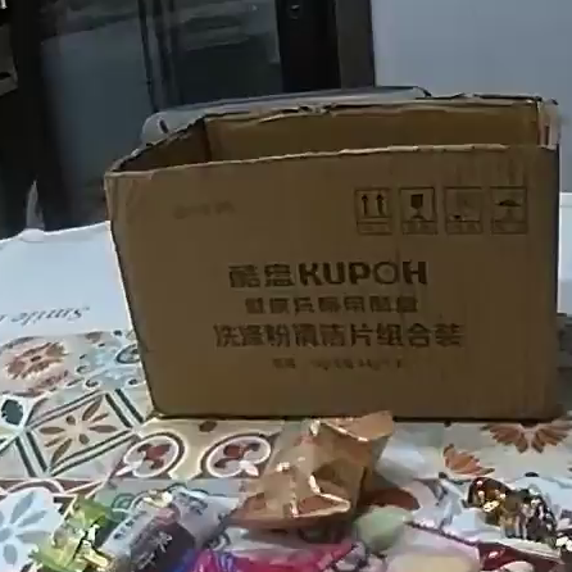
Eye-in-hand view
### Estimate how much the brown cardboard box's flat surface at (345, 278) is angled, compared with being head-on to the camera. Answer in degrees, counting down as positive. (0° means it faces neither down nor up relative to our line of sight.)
25

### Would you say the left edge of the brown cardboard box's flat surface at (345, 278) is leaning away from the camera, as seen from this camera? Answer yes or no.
yes

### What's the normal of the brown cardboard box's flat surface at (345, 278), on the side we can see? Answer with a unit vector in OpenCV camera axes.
(-0.28, 0.42, -0.87)

